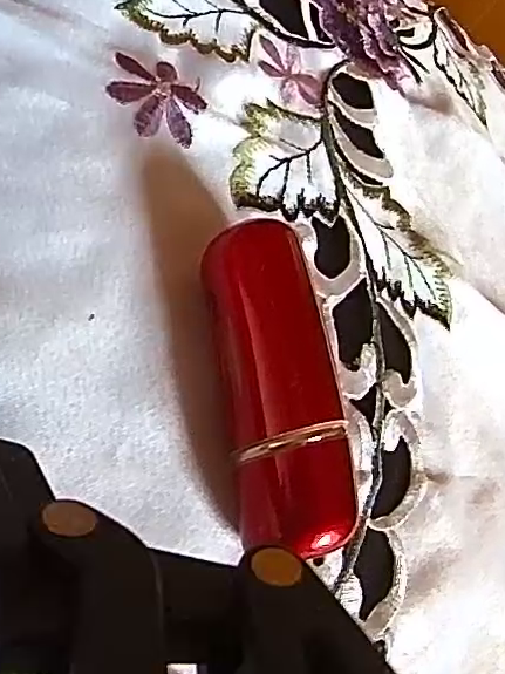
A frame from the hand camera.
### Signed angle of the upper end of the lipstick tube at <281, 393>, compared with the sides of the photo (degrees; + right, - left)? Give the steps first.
Ends: upper <241, 222>; lower <304, 567>
Result: -10

